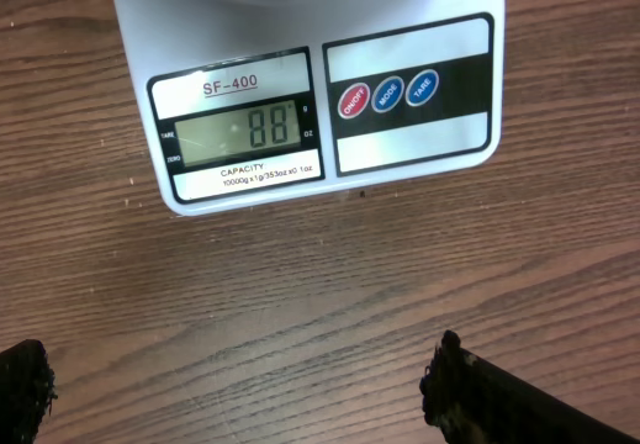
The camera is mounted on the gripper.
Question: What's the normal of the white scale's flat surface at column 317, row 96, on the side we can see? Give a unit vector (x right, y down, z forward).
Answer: x=0.17, y=0.33, z=-0.93

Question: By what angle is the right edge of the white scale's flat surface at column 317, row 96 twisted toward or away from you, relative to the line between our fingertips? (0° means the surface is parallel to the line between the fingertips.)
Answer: 0 deg.

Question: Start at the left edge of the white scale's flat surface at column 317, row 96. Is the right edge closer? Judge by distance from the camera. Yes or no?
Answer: No.

